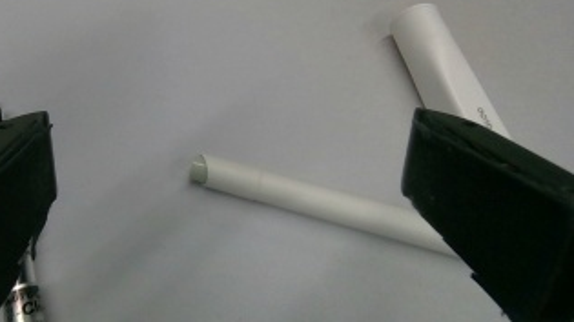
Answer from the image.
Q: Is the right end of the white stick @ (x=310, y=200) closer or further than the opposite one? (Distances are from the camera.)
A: Further
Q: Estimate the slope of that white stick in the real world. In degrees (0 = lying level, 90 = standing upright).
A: 0 degrees
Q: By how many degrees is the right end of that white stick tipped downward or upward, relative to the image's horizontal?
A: Down by 16 degrees
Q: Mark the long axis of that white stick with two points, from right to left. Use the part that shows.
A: (x=457, y=241) and (x=191, y=166)
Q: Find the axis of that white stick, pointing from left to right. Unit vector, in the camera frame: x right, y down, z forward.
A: [0.94, 0.26, 0.21]
